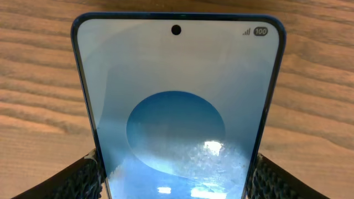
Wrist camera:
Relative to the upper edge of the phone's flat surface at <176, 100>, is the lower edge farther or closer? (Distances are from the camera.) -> Farther
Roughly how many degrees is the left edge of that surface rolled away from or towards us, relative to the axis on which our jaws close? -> 1° away
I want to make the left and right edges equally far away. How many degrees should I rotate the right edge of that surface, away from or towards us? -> Turn it 2° away from us
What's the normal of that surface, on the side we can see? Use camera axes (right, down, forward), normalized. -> [-0.03, 0.40, -0.92]
